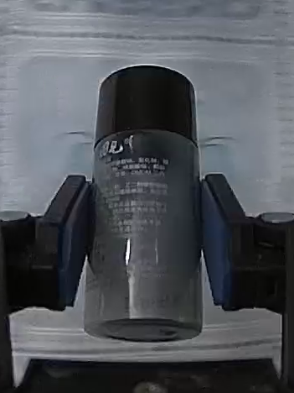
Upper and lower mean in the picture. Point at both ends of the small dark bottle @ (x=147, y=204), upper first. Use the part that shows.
(x=147, y=65) and (x=148, y=341)
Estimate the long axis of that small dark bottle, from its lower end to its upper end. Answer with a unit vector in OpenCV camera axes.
(0.00, -0.96, 0.29)
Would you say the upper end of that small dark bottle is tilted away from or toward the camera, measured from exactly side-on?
Away
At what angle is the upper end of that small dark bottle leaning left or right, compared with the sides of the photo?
0°
